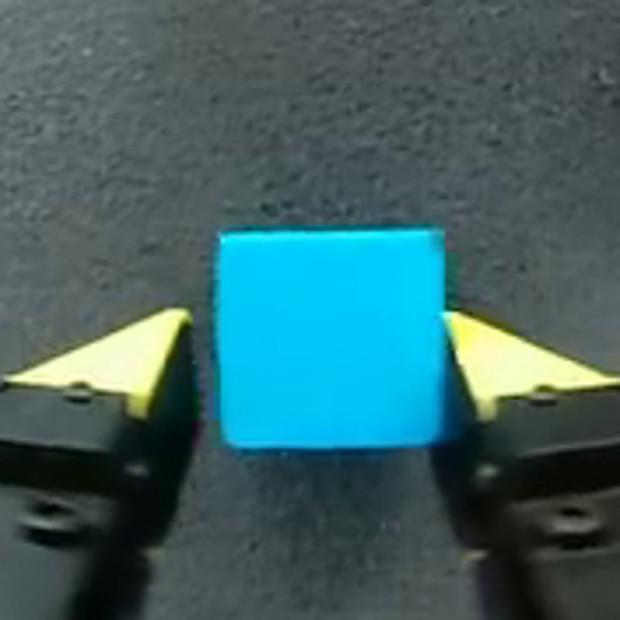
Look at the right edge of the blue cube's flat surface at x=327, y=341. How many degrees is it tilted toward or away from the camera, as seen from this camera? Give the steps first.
Normal (right, down, forward): [-0.01, 0.00, -1.00]
Result: away by 1 deg
